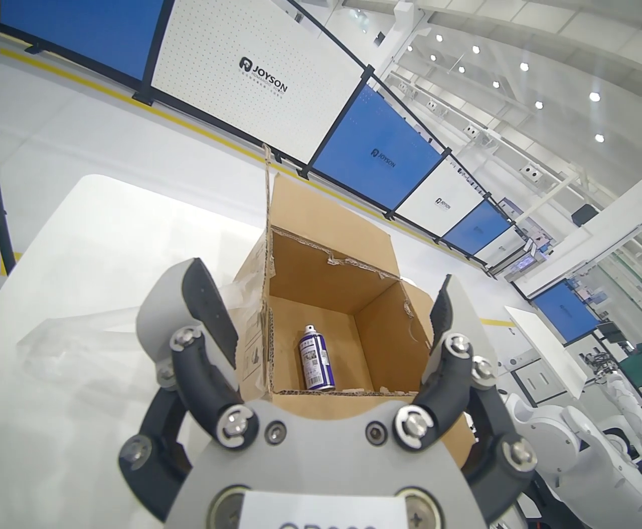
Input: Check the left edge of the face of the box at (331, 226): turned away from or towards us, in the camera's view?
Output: towards
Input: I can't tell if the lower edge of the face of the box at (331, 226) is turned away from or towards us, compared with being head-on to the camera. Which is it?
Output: towards
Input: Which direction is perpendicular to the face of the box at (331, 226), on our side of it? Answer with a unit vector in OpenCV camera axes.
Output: x=0.59, y=-0.46, z=-0.66
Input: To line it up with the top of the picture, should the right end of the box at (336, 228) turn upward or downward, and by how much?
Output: turn it up by 26°
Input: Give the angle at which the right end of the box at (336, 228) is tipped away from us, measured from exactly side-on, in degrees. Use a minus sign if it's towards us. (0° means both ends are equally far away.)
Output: 34
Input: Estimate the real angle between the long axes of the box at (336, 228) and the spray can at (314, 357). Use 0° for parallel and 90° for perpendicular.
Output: 85°
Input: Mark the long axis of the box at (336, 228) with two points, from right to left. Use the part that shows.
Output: (405, 262) and (267, 194)
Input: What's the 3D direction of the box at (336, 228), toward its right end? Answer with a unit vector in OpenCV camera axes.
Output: x=0.81, y=0.30, z=0.51
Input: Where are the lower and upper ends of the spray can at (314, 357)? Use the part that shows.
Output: (322, 391) and (308, 325)
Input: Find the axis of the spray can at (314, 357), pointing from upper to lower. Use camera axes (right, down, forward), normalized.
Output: x=0.22, y=0.75, z=-0.63
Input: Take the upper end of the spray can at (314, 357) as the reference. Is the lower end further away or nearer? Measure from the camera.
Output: nearer
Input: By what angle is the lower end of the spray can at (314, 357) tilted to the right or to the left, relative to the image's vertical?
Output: right by 12°
